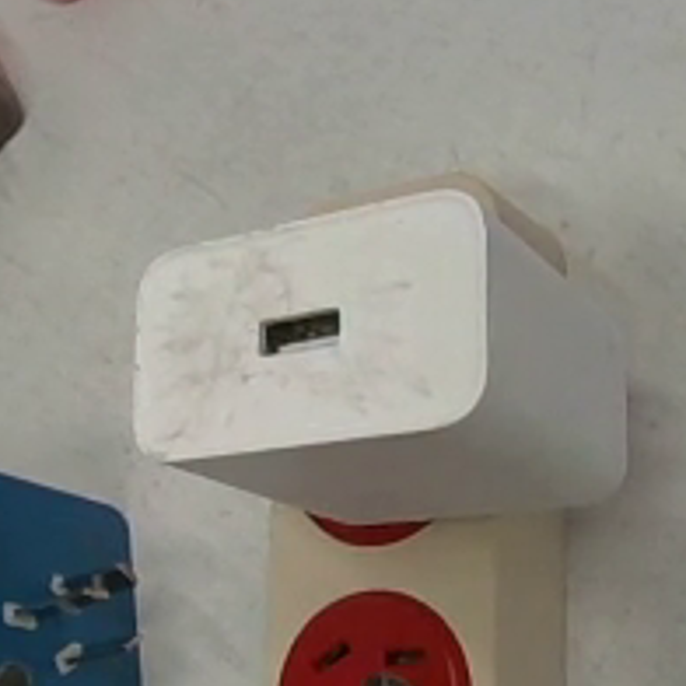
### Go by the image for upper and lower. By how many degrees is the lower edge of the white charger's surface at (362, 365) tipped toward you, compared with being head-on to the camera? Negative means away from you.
17

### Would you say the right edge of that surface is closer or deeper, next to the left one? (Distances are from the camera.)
closer

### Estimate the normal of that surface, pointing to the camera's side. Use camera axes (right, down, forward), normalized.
x=-0.49, y=-0.27, z=-0.83

